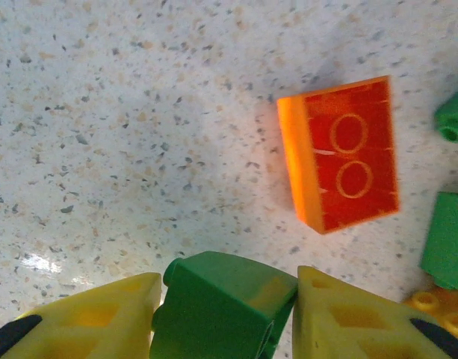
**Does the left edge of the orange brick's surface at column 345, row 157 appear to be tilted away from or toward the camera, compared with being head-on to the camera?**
toward the camera

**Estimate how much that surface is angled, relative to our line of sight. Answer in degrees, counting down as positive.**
7

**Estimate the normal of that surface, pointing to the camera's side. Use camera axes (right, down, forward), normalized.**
[0.22, 0.16, -0.96]

